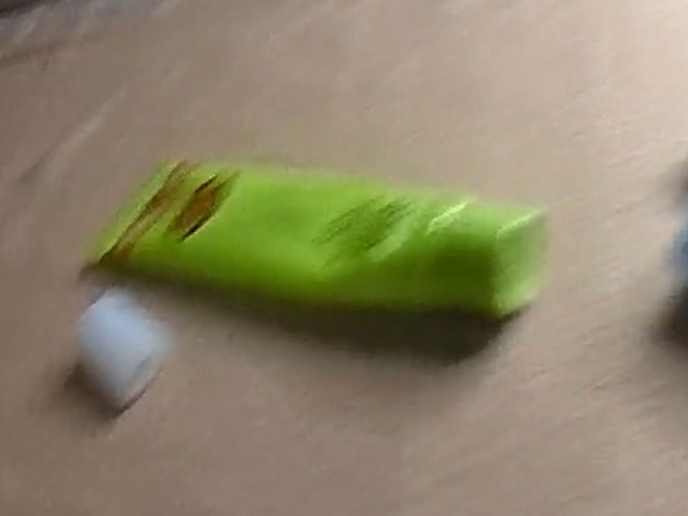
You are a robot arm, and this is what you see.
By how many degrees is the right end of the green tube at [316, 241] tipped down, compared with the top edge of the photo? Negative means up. 7
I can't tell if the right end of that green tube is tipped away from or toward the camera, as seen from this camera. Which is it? toward the camera
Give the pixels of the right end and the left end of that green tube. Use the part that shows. [544, 270] and [93, 217]
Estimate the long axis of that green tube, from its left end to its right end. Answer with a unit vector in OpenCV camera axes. [0.82, 0.11, -0.56]
